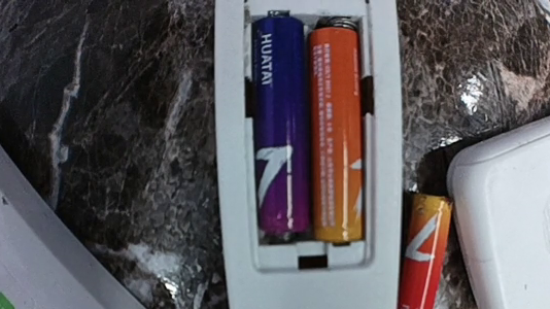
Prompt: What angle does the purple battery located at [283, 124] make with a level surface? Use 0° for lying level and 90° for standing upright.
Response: 1 degree.

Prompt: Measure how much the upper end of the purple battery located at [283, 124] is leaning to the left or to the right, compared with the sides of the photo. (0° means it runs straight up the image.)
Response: 0 degrees.

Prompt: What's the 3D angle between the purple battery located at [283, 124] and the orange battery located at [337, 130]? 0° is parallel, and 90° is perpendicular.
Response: 0 degrees.

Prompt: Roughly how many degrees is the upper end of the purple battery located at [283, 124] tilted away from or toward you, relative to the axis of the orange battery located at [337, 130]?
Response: 0 degrees.

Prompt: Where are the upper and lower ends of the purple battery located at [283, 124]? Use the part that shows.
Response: [283, 12] and [284, 236]

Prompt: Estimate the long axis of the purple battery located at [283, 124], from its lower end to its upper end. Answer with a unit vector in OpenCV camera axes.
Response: (-0.01, -1.00, 0.02)

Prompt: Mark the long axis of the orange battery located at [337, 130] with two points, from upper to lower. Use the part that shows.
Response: [337, 17] and [335, 242]

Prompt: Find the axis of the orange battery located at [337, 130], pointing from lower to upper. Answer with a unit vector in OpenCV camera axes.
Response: (-0.01, -1.00, 0.02)

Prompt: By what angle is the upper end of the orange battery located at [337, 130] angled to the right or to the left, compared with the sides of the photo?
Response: 0 degrees.

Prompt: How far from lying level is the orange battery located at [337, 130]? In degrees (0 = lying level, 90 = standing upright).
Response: 1 degree.

